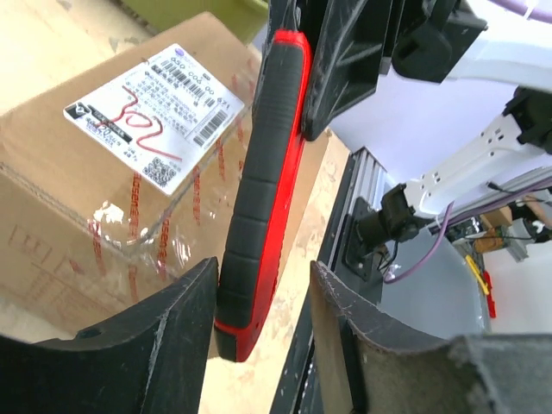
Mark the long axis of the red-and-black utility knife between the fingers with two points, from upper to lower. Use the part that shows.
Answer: column 301, row 7 and column 232, row 360
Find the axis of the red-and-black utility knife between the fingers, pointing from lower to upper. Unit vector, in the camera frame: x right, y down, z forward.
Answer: (0.19, -0.98, -0.02)
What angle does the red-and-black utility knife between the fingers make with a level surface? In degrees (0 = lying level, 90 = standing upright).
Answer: 34 degrees.
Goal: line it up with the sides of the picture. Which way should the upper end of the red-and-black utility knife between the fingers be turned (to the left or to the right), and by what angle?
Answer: Turn it left by 11 degrees.
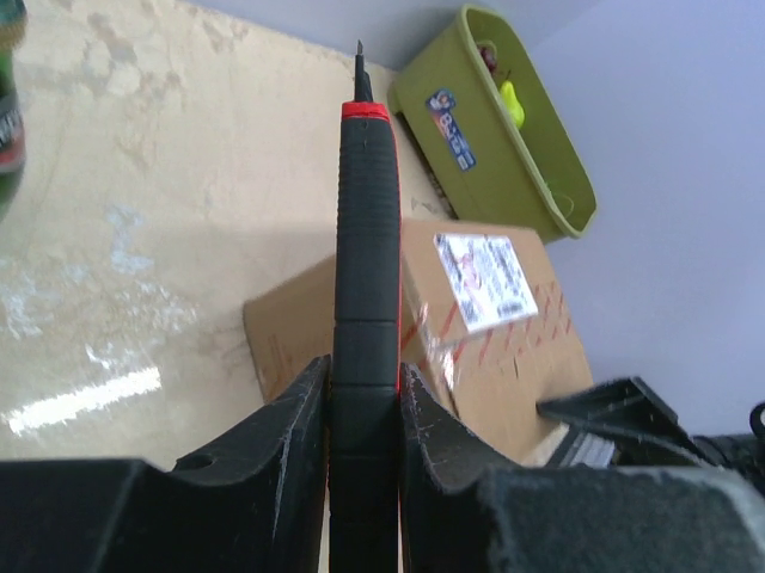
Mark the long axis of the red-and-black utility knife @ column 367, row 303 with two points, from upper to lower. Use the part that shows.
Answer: column 369, row 42 and column 366, row 572
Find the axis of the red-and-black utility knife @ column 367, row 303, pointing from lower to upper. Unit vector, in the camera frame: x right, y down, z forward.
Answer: (0.00, -0.99, 0.14)
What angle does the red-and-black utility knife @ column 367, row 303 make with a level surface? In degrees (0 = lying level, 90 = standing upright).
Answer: 14 degrees.
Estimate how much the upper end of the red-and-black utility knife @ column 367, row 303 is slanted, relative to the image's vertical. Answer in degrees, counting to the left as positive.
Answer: 0
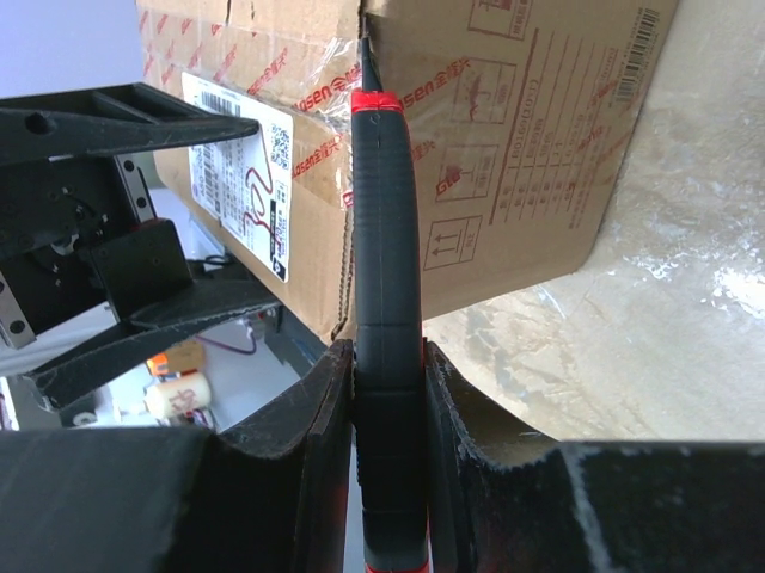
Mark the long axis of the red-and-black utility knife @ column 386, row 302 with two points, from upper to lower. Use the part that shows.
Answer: column 379, row 37 and column 394, row 572
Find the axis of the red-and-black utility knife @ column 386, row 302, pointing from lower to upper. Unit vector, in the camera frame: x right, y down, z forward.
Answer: (-0.03, -1.00, 0.05)
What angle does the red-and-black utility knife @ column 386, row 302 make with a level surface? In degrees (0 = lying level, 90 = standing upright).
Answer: 12 degrees.
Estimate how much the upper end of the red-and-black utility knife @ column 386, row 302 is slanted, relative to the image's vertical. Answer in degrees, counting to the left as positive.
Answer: 2
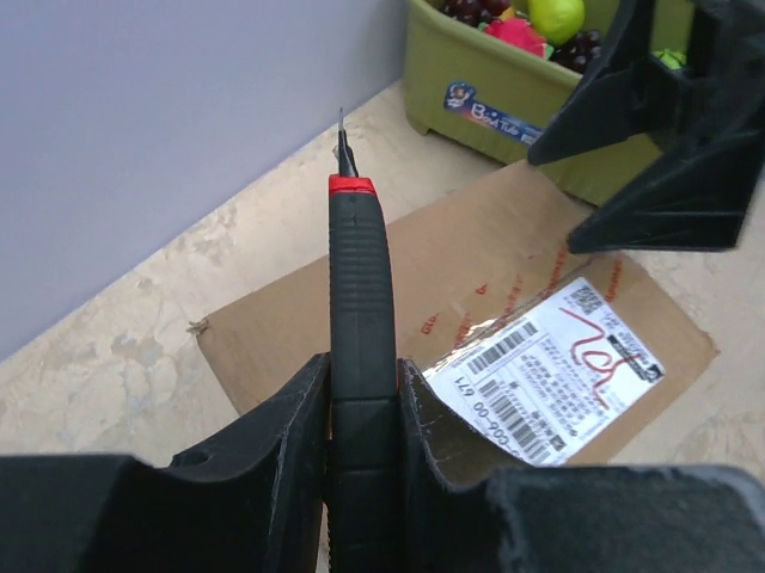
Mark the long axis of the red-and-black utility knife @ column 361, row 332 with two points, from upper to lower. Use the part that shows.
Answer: column 354, row 110 and column 370, row 572
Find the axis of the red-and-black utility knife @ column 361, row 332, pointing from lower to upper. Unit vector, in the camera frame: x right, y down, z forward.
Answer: (-0.05, -0.95, 0.31)
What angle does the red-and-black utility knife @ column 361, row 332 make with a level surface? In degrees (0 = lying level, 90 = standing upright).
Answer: 10 degrees.
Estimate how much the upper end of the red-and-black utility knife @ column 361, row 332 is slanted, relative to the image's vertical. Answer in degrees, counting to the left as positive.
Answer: 2
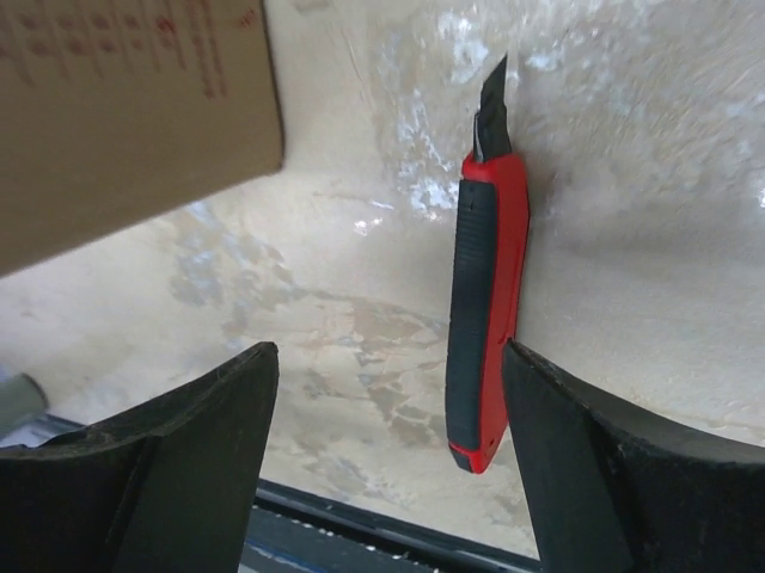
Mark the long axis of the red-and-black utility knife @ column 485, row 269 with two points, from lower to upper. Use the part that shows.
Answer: column 469, row 472 and column 499, row 56
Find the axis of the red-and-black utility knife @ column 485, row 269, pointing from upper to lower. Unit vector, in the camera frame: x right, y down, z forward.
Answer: (0.01, 0.93, 0.36)
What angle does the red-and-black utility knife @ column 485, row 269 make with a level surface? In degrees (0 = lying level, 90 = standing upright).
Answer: 8 degrees.
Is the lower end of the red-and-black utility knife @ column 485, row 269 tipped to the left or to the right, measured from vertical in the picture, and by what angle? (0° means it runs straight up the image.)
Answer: Left by 4 degrees.
